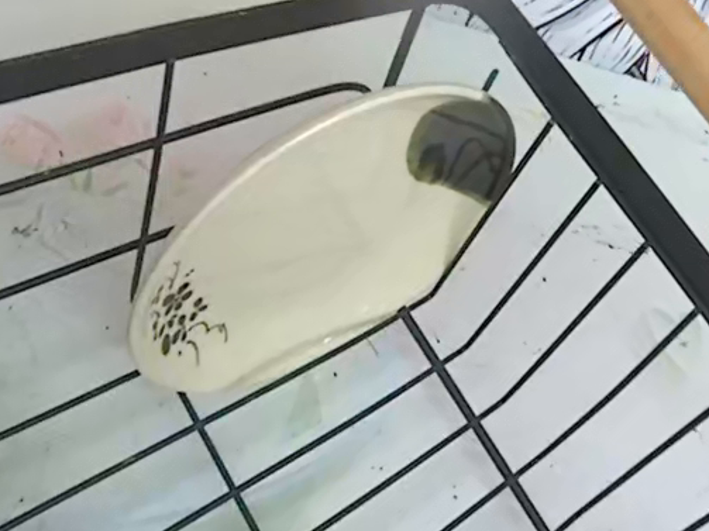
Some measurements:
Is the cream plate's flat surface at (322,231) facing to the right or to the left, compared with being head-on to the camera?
Right
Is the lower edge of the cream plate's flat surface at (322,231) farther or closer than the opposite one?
Farther
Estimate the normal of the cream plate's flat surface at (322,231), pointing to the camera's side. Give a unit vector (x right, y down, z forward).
(0.46, 0.77, -0.45)
